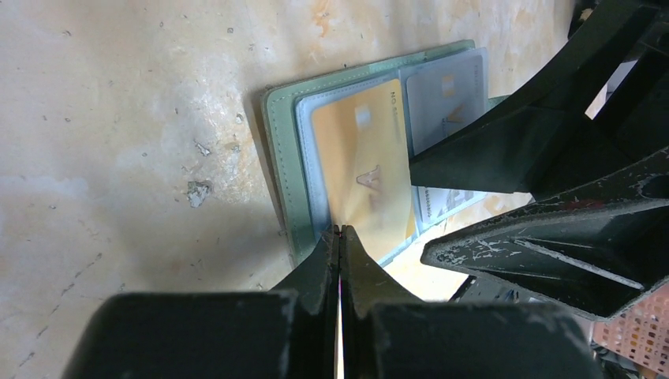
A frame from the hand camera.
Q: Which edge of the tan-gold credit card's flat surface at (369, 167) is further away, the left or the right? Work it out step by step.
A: Normal (right, down, forward): [0.64, 0.18, -0.75]
Result: Right.
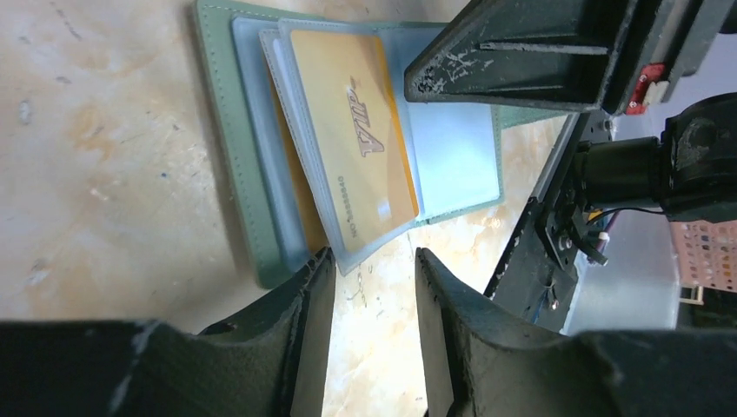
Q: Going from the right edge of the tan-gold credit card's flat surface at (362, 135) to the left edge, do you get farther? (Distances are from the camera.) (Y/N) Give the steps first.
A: Normal (right, down, forward): [0.73, -0.06, -0.68]
Result: N
